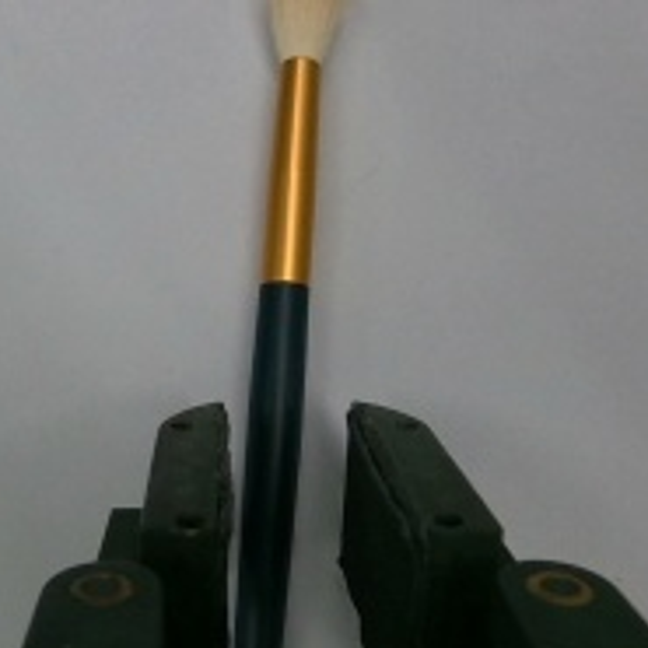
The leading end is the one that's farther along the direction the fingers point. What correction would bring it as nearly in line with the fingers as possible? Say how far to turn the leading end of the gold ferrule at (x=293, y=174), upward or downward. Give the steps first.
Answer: Ends: upper (x=301, y=57); lower (x=286, y=282)
Axis, lower to upper (right, down, forward): [0.05, -0.97, 0.25]
Fingers: [-0.13, -0.19, 0.97]
Result: turn it down by 65°
